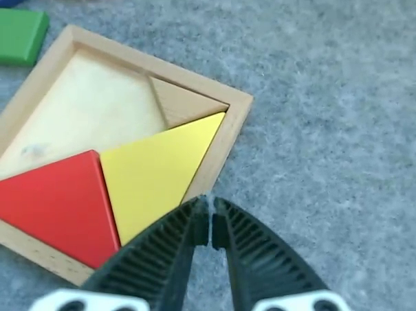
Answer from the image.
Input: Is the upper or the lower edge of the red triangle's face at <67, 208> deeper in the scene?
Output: Upper
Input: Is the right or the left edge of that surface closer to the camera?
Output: Right
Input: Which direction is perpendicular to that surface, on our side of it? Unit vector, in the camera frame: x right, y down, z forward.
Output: [-0.08, -0.28, -0.96]
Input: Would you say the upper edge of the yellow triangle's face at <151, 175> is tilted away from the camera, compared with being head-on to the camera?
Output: Yes
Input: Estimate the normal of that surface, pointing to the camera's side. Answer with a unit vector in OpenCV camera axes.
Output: [-0.06, -0.29, -0.96]
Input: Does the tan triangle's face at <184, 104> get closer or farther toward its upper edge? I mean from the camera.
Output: Farther
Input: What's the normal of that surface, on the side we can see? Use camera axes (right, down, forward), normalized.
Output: [-0.07, -0.31, -0.95]
